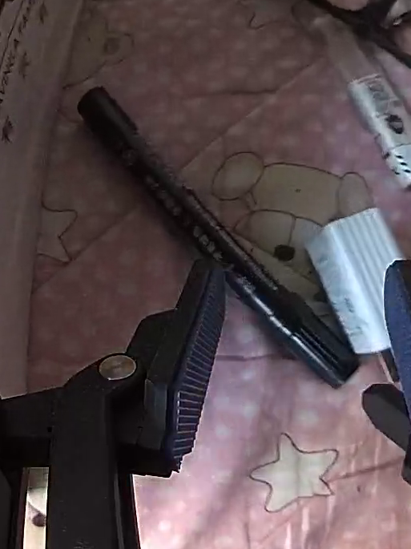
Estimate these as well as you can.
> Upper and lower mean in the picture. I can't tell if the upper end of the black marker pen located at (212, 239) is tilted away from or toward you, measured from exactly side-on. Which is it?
Away.
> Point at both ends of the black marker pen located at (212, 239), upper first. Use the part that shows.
(84, 94) and (349, 376)
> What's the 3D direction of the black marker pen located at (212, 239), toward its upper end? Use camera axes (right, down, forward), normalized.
(-0.68, -0.73, 0.08)
